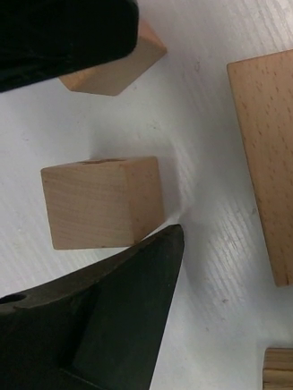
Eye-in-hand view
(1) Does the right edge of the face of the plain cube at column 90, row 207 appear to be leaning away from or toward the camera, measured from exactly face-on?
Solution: Toward
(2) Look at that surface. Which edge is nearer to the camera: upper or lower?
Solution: Upper
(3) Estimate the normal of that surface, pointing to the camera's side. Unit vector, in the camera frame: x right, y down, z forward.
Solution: x=-0.38, y=0.18, z=-0.91
